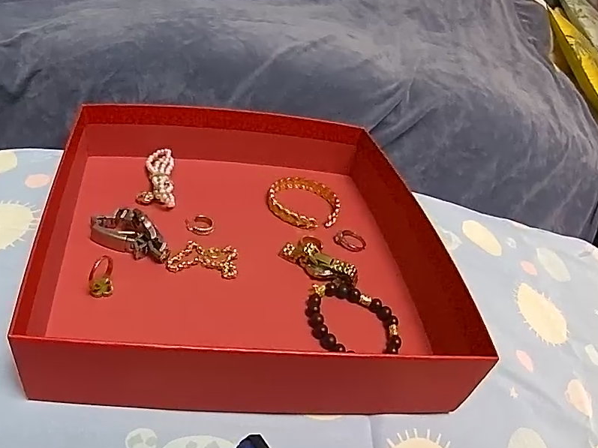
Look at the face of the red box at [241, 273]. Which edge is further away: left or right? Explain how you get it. Normal (right, down, forward): (0.24, -0.78, -0.57)
Result: Right.
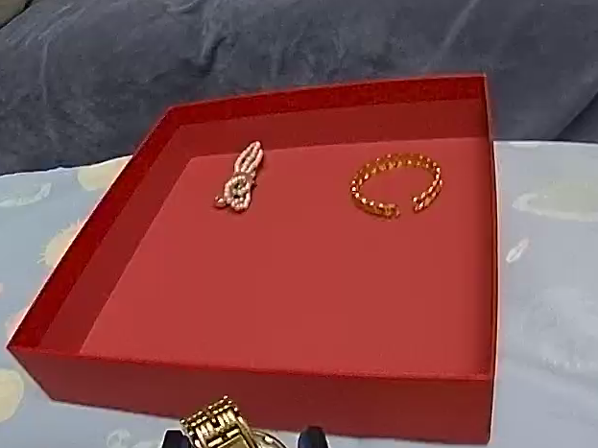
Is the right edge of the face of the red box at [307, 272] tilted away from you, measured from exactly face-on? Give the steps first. Normal (right, down, forward): (-0.24, -0.74, -0.63)
Result: No.
